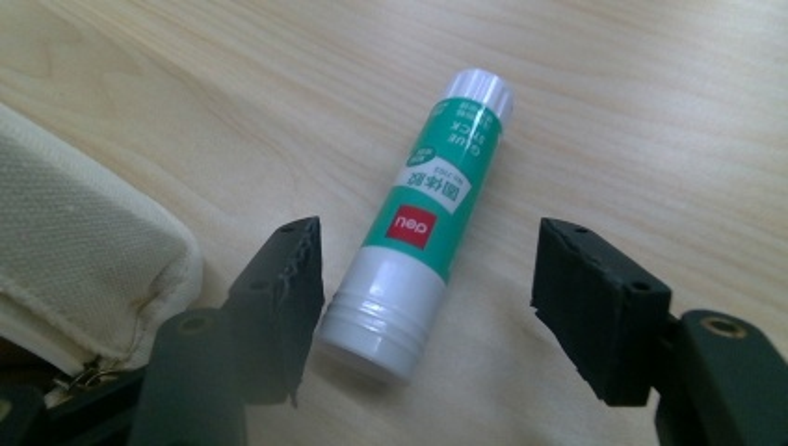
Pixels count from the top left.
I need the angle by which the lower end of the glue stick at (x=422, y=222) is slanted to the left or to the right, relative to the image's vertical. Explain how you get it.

Ends: lower (x=359, y=370); upper (x=485, y=71)
Result: 23° left.

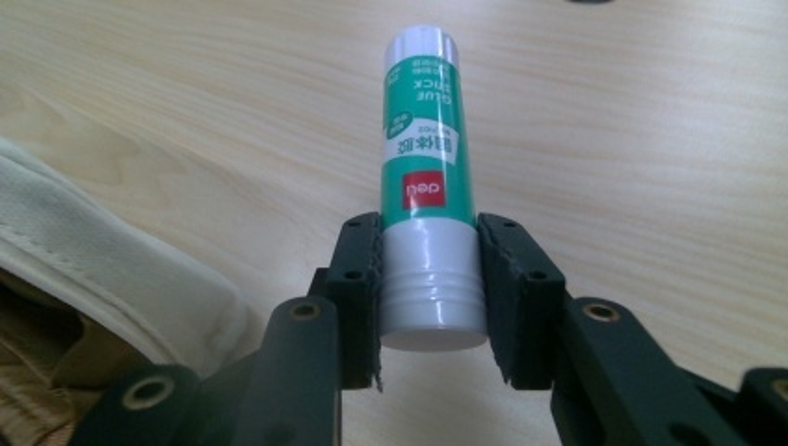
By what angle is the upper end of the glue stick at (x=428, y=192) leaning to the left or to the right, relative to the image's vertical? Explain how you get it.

Ends: upper (x=416, y=26); lower (x=440, y=349)
Result: 4° left.

